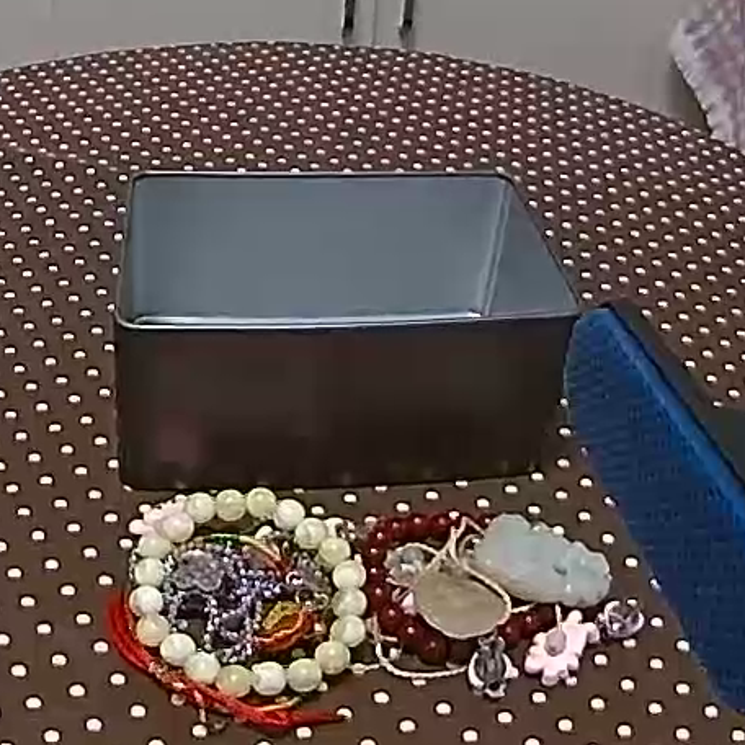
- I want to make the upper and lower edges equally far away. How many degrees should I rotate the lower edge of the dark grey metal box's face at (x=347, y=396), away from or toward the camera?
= Turn it toward the camera by 41 deg
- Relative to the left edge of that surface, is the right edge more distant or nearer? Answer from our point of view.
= More distant
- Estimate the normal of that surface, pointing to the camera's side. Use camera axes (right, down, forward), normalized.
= (0.15, 0.64, -0.75)
